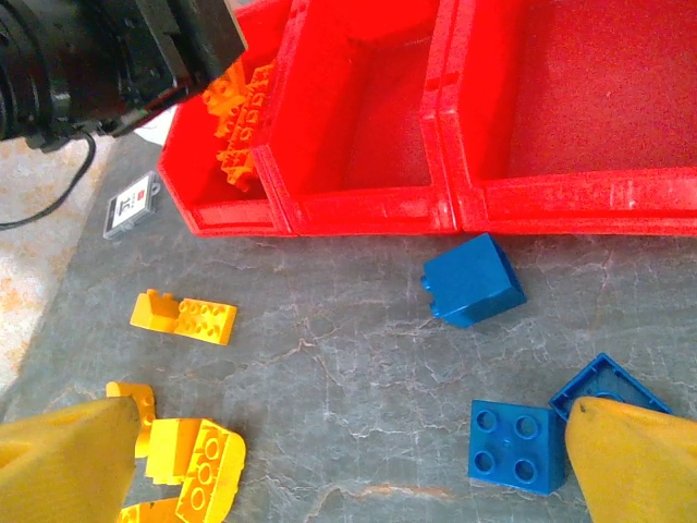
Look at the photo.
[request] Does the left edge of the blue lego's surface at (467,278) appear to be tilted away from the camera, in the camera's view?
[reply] yep
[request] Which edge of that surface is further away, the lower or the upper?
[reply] the upper edge
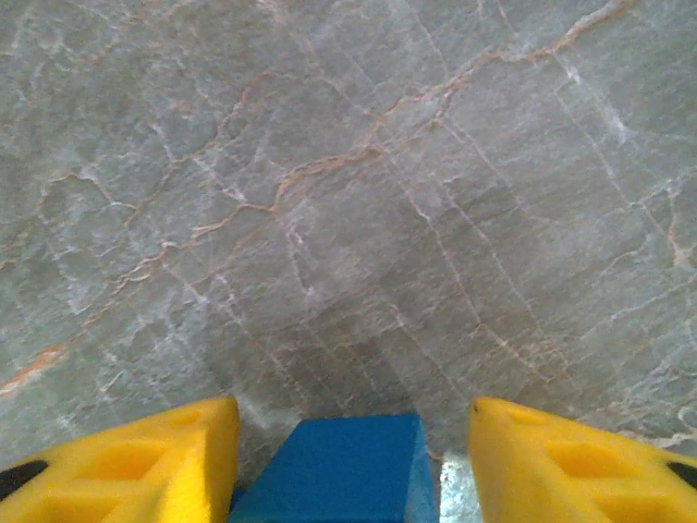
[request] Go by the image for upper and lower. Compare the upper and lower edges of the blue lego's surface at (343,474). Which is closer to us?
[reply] the lower edge
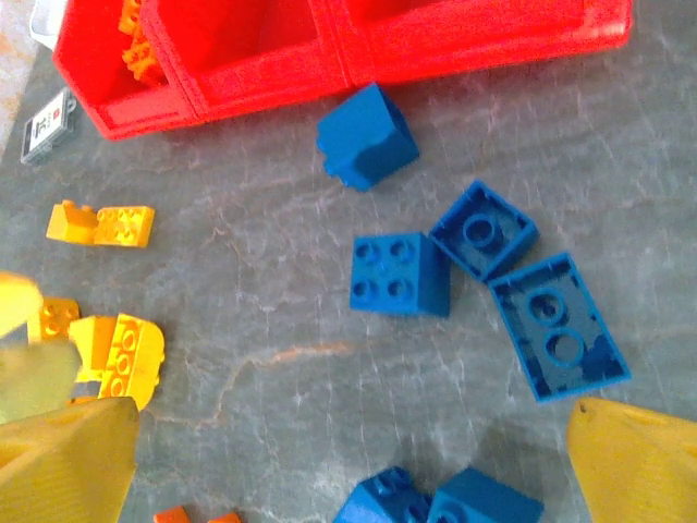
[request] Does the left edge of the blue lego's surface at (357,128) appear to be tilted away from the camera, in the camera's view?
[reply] yep
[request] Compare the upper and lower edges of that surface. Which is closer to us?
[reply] the lower edge
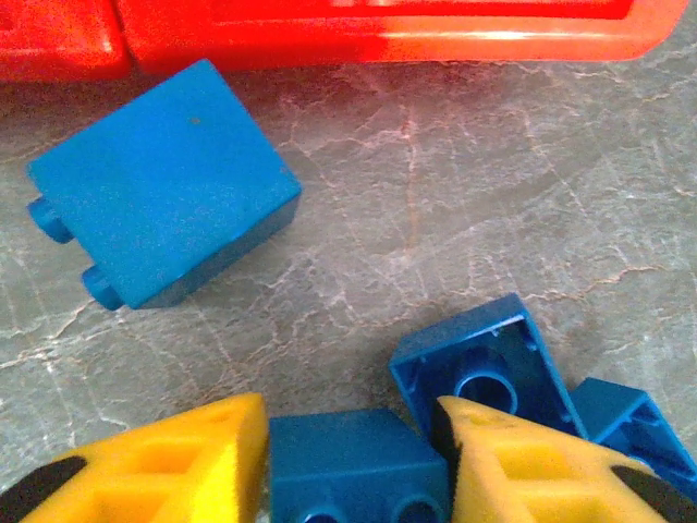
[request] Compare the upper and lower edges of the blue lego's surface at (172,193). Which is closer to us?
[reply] the lower edge
